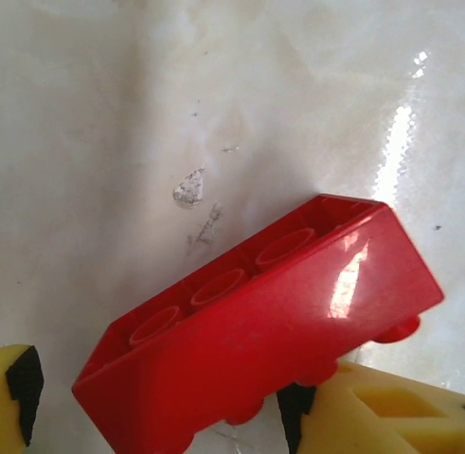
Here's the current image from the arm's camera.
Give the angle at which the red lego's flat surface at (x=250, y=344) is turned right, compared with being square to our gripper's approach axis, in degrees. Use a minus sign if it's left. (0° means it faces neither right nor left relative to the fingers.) -7
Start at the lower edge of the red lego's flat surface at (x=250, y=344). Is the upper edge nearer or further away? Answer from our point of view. nearer
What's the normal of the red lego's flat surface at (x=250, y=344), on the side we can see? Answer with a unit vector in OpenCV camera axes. (0.07, 0.14, -0.99)
